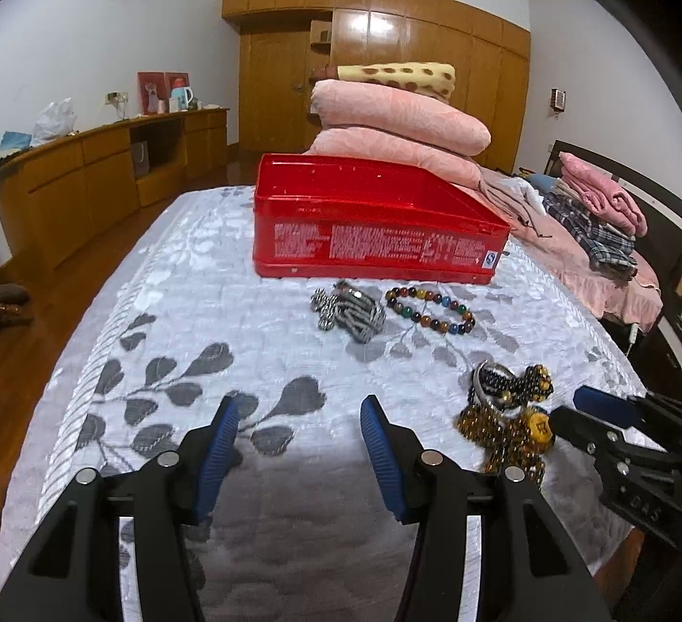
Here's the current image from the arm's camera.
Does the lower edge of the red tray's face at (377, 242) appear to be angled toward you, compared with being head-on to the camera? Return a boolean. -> false
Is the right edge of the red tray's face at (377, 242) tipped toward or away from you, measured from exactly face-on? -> away from me
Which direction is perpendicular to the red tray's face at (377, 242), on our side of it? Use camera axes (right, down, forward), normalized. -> (0.18, 0.63, -0.75)
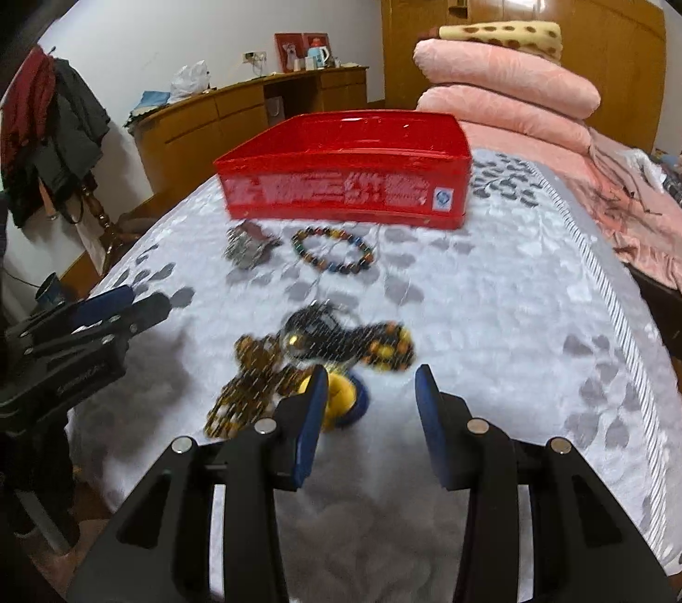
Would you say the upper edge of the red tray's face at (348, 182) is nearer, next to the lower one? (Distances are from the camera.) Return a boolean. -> true
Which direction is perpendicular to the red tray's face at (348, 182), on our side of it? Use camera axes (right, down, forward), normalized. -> (-0.26, 0.72, -0.65)
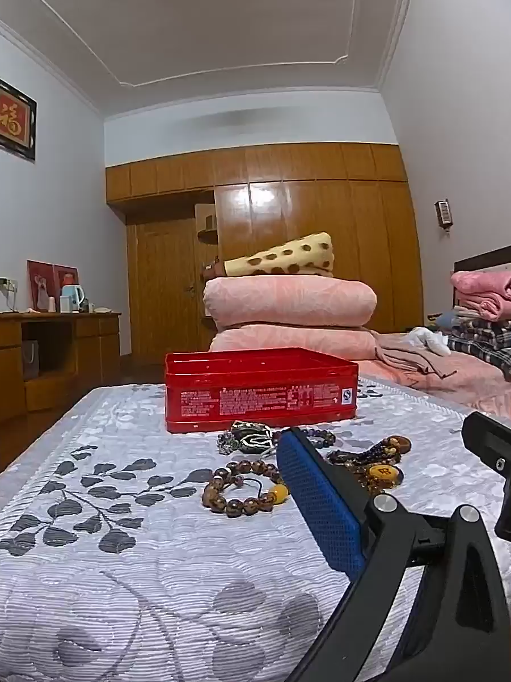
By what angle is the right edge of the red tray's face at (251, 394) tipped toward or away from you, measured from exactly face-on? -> away from me by 14 degrees
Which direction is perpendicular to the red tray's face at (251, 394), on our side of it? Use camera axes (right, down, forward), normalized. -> (0.25, 0.06, -0.97)
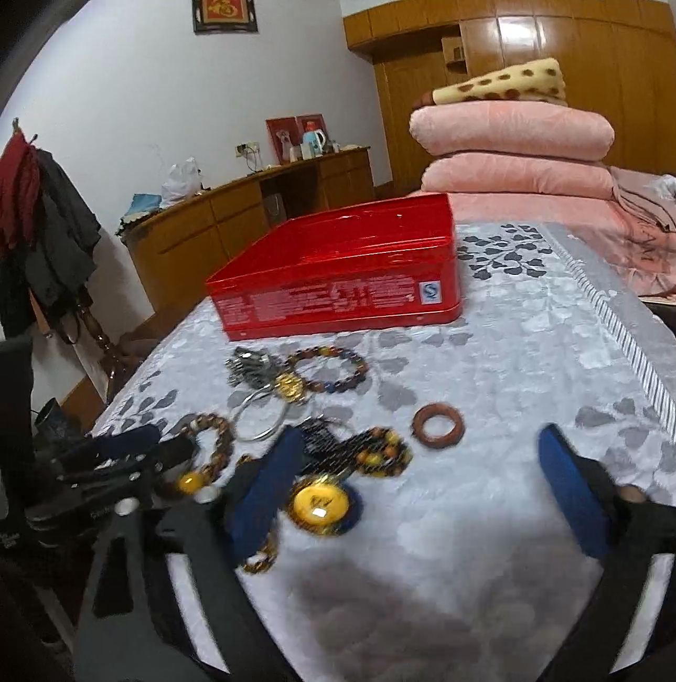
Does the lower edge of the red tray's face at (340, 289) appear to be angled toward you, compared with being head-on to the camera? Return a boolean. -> false
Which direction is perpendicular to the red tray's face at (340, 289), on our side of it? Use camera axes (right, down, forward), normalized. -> (-0.26, 0.58, -0.77)
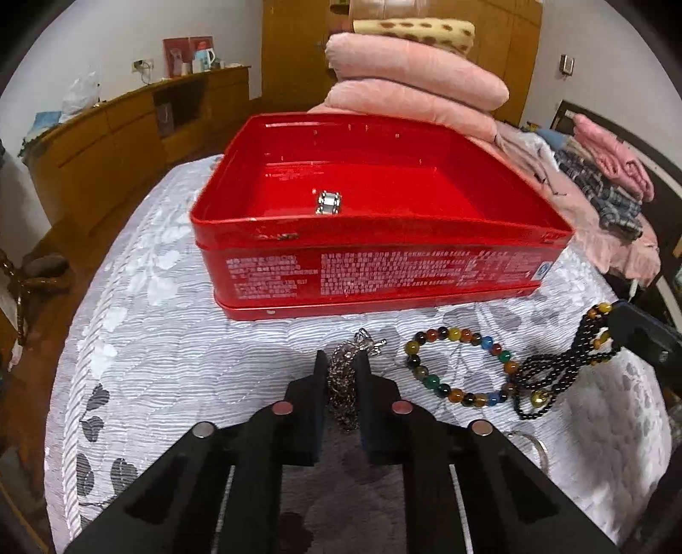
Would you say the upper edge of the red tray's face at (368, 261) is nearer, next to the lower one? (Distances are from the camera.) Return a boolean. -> true
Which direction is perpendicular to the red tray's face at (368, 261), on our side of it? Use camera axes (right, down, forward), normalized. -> (0.15, 0.72, -0.68)
